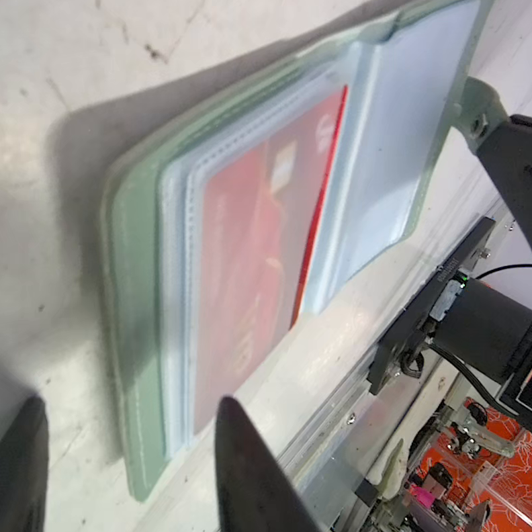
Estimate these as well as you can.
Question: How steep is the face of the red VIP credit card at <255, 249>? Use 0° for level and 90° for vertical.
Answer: 3°

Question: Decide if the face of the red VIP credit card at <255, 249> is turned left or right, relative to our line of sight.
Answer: right

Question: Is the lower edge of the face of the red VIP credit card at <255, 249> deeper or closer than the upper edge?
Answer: deeper

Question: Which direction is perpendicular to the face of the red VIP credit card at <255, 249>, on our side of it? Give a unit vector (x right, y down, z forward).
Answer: [0.78, 0.51, -0.36]

